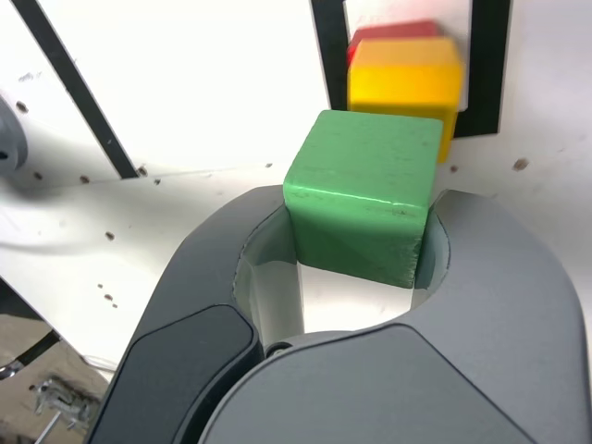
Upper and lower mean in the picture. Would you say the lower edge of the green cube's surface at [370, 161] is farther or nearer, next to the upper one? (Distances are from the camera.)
Nearer.
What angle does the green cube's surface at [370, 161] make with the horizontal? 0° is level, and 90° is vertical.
78 degrees.
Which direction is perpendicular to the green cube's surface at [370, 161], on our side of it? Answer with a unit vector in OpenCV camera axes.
(-0.13, -0.63, -0.76)
